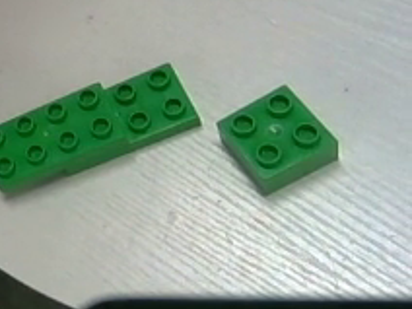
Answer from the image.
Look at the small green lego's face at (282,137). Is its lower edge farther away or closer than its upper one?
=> closer
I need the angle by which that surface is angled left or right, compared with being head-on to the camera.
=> 2 deg left
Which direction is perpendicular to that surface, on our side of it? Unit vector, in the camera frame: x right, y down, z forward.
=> [-0.11, -0.33, -0.94]
